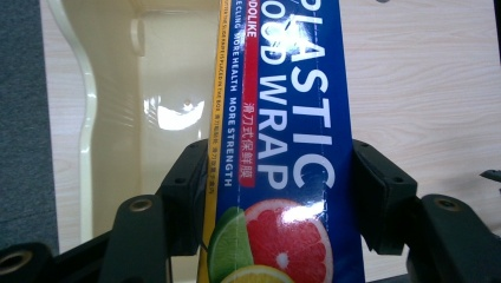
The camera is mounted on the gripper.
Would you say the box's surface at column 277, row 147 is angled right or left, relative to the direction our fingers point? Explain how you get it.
Normal (right, down, forward): (0.12, -0.32, -0.94)
Fingers: (0.00, -0.30, 0.95)
Result: Right
